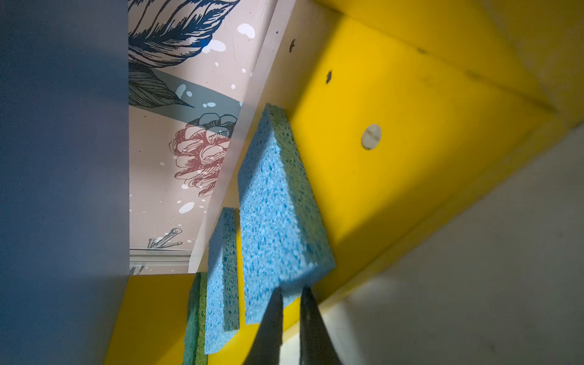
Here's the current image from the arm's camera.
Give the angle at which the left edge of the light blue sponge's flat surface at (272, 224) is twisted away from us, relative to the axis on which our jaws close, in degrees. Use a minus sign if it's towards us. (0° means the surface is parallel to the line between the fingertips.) 57
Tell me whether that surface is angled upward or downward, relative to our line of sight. up
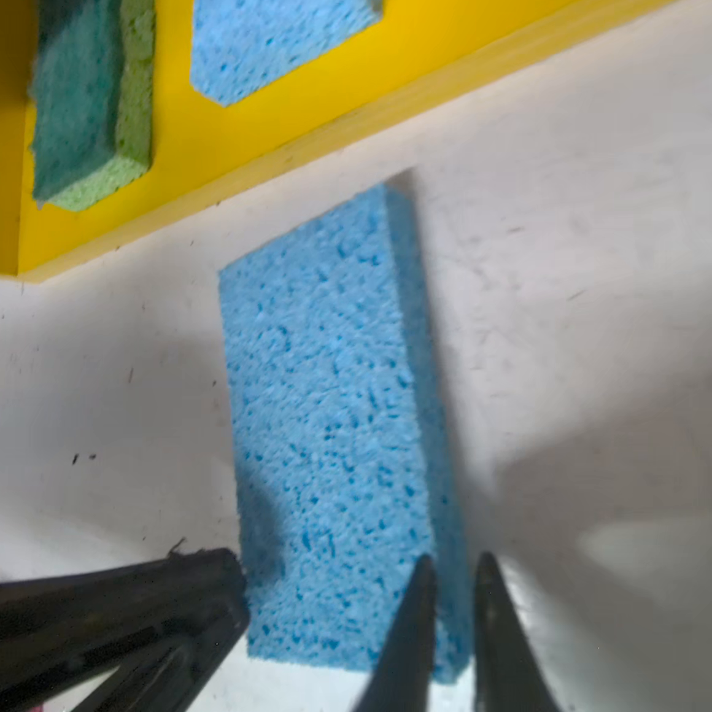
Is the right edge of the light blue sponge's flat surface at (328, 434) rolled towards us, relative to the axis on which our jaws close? yes
